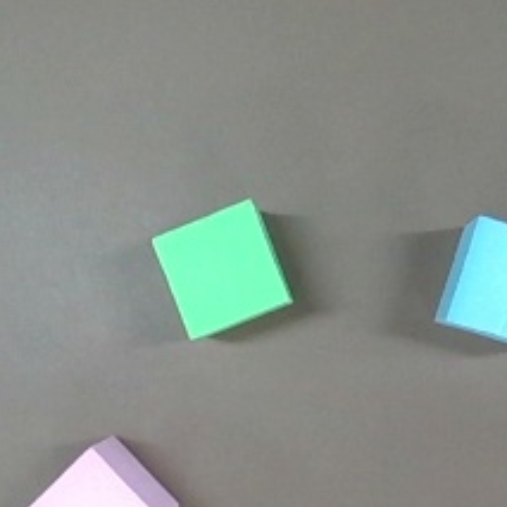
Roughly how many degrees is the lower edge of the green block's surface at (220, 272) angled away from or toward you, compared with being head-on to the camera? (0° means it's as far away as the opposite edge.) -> toward by 3°
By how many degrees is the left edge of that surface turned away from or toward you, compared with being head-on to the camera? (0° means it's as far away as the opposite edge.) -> away by 6°
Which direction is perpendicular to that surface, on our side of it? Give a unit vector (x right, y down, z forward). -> (-0.07, -0.07, -1.00)
